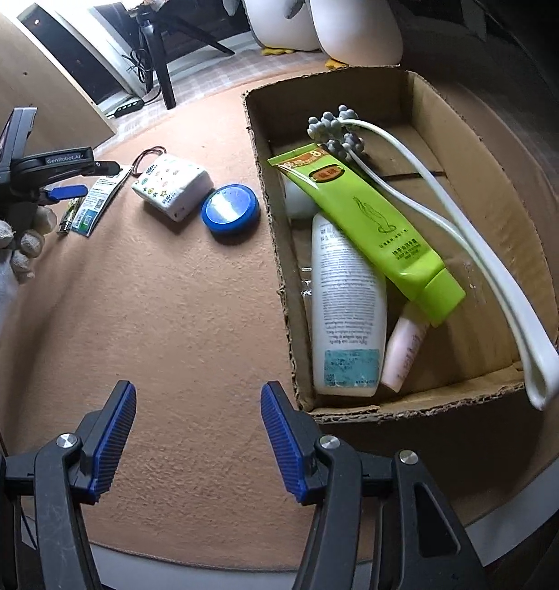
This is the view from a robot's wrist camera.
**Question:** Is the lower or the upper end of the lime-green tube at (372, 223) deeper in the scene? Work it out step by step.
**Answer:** Ends: upper (280, 144); lower (447, 317)
Axis, lower to upper (right, down, forward): [-0.49, -0.76, 0.43]
Result: The upper end

